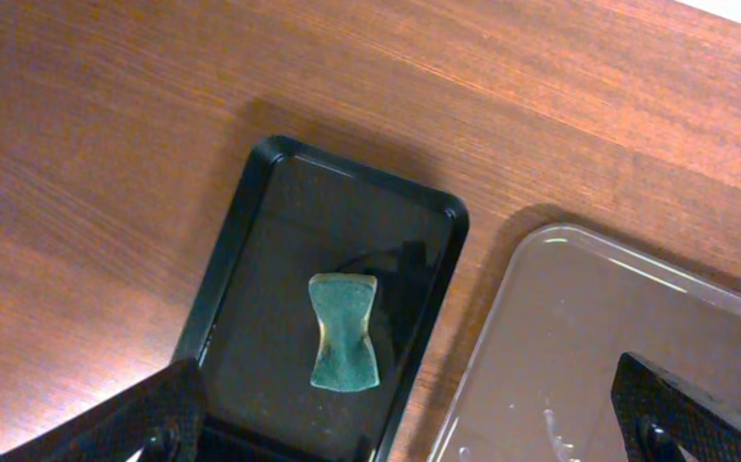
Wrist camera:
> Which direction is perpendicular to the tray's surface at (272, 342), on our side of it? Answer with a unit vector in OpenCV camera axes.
(-0.10, -0.06, -0.99)
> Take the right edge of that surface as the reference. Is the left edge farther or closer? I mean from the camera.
Farther.
